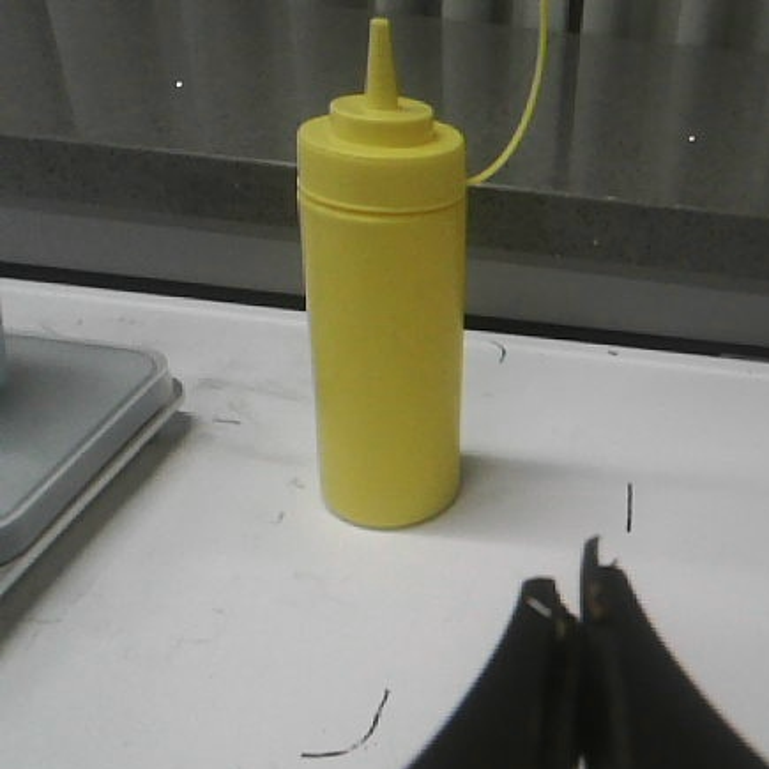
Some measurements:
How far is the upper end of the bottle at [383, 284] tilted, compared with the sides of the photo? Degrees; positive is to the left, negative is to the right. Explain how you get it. Ends: upper [373, 18]; lower [392, 527]
Result: 2
